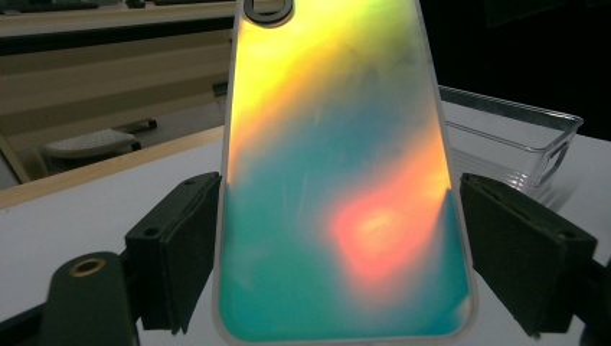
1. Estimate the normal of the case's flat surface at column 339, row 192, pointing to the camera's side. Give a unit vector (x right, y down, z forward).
[-0.04, -0.31, -0.95]
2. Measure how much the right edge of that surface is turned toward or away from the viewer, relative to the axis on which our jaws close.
2° toward
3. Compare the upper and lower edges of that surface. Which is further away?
upper
